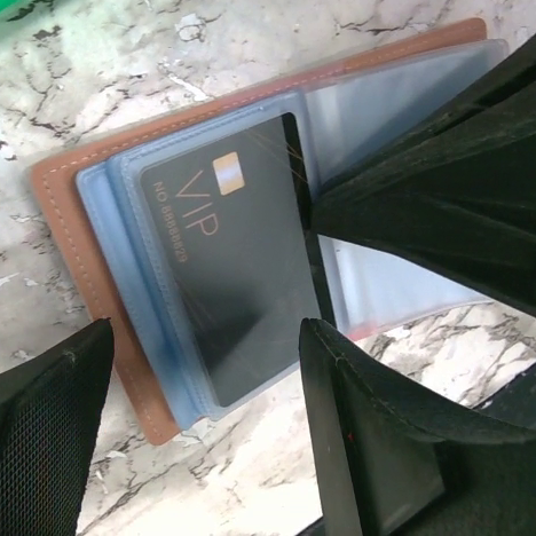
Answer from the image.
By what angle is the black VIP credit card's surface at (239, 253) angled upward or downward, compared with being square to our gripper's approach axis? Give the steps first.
Normal (right, down, forward): x=0.51, y=0.27, z=-0.82
Fingers: x=-0.06, y=-0.77, z=0.64
Result: up by 33°
